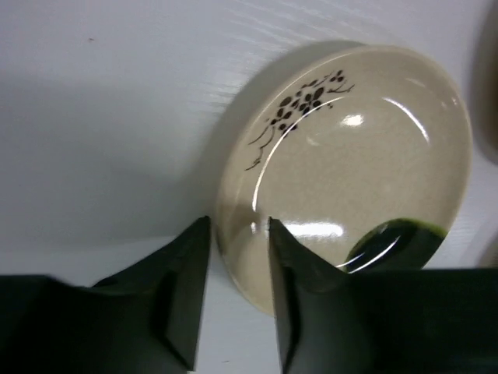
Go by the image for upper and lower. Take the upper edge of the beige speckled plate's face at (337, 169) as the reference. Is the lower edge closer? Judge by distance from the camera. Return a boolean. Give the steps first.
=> Normal (right, down, forward): x=0.30, y=0.36, z=-0.88
Result: False
